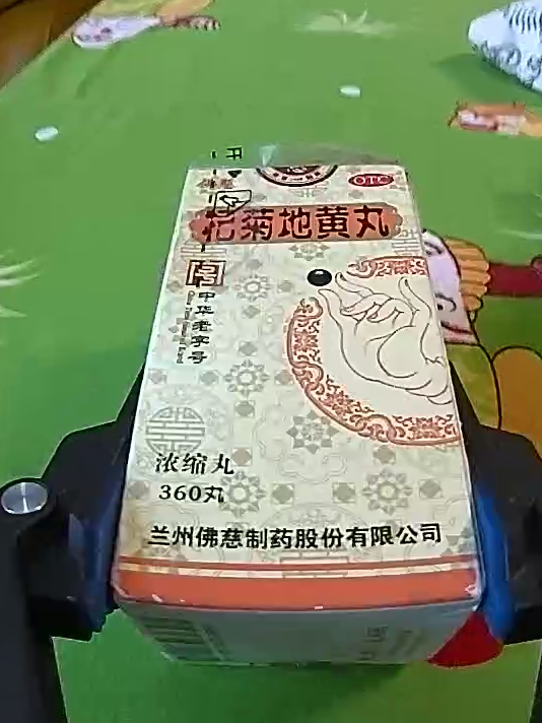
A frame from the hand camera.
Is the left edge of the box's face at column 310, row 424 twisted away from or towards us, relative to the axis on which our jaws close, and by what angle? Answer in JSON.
{"direction": "away", "degrees": 2}

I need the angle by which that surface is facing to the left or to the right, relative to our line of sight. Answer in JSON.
{"direction": "left", "degrees": 1}

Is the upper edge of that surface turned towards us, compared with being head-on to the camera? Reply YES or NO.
NO

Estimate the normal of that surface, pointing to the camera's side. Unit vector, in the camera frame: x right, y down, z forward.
x=-0.06, y=-0.61, z=-0.79

